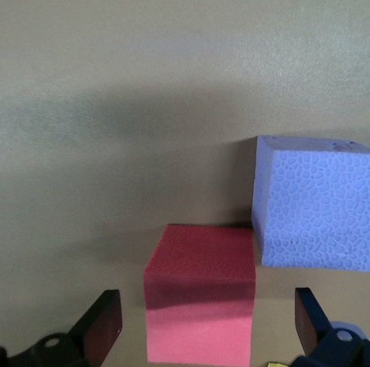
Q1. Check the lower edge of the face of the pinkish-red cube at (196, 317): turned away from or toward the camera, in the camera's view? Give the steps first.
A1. Normal (right, down, forward): [-0.17, 0.25, -0.95]
Result: away from the camera

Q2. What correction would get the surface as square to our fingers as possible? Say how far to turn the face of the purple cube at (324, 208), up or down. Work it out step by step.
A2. Normal (right, down, forward): [-0.16, 0.27, -0.95]
Fingers: [0.13, -0.11, 0.98]
Result: turn it up by 9°

